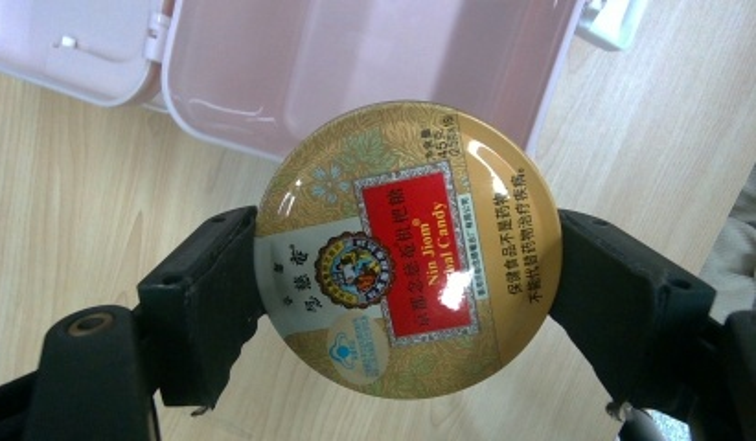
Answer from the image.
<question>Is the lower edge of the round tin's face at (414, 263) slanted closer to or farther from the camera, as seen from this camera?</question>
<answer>Farther</answer>
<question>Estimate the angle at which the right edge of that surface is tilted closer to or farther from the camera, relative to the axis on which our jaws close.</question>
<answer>2 degrees closer</answer>
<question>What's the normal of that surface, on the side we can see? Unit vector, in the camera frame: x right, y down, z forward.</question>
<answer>(-0.01, 0.18, -0.98)</answer>
